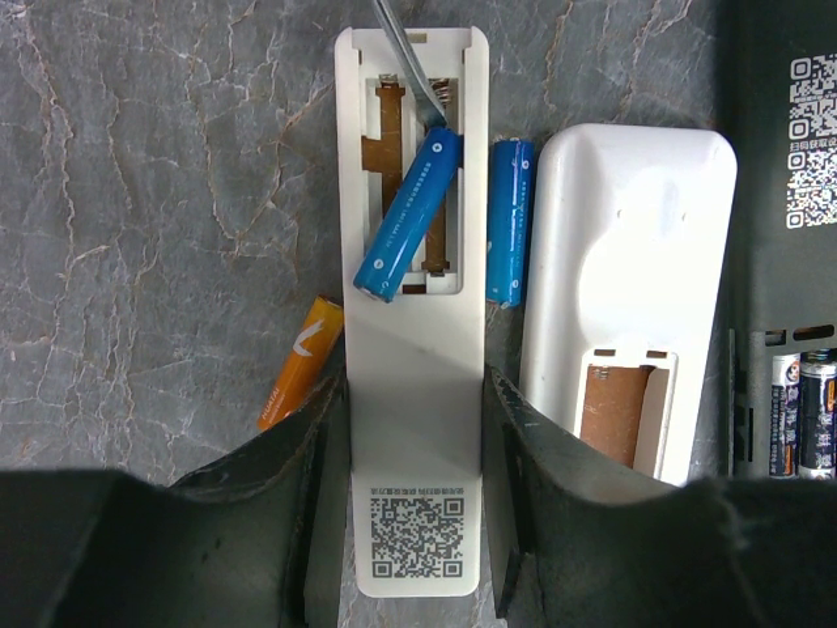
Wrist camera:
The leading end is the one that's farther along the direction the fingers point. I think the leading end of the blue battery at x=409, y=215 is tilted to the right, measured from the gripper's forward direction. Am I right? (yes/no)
yes

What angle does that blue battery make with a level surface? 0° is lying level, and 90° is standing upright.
11 degrees

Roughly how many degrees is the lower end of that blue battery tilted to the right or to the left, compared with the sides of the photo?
left by 24 degrees

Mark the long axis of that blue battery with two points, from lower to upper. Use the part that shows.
x=372, y=297 and x=448, y=129

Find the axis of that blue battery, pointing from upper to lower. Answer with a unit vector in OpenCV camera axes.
(-0.41, 0.91, 0.01)

